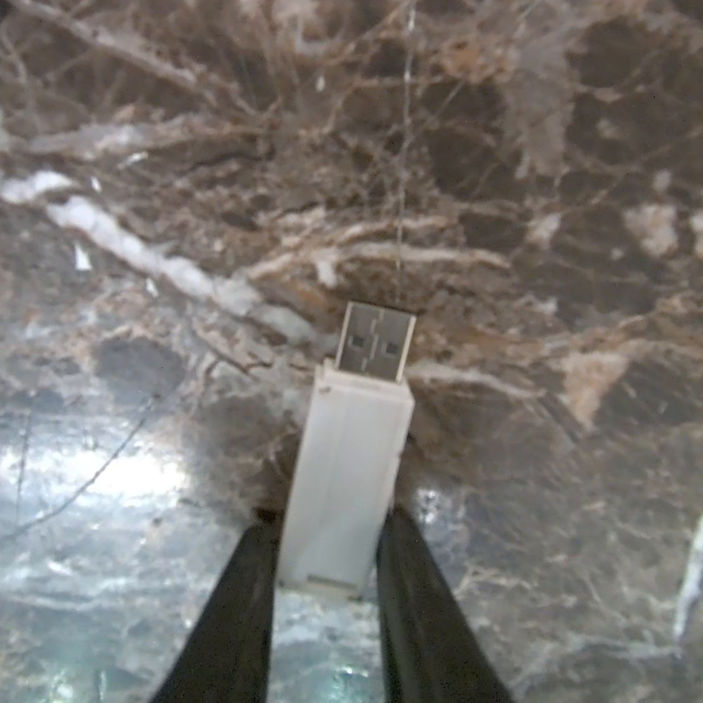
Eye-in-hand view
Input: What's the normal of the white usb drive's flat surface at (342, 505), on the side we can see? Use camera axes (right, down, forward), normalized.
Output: [0.01, 0.33, -0.95]
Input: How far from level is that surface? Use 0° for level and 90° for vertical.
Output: 4 degrees.
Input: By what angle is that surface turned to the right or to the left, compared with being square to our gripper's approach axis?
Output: To the left by 2 degrees.
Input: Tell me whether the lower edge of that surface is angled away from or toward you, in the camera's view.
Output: Away from me.
